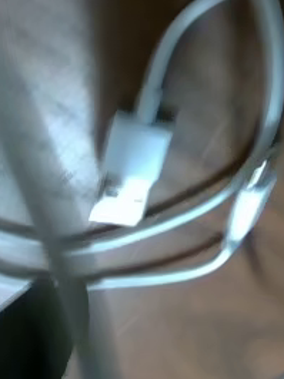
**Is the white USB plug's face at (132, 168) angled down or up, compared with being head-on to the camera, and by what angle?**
37 degrees down

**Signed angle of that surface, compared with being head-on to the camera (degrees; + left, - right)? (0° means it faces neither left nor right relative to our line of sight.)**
9

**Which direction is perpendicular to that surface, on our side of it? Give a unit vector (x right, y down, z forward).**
[-0.11, 0.63, -0.77]

